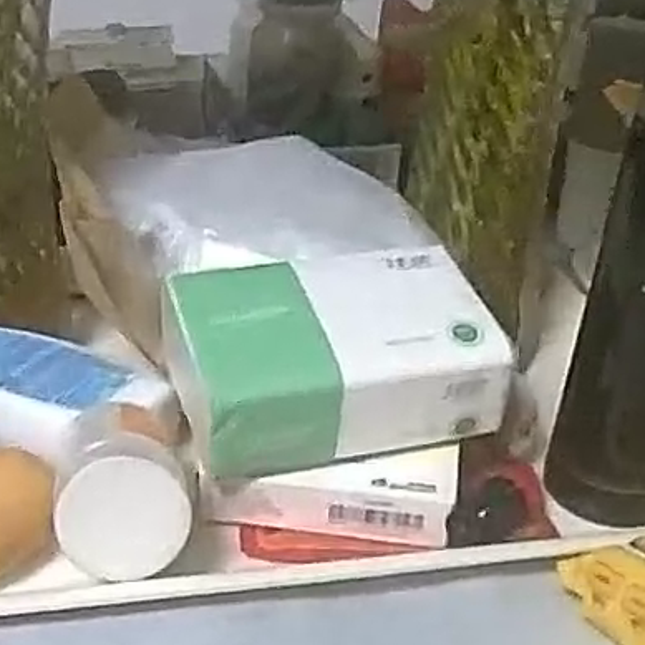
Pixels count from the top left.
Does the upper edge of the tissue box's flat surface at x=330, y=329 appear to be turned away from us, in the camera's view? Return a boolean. true
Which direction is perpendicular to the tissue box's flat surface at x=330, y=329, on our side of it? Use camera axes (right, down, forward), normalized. (0.07, -0.78, -0.62)
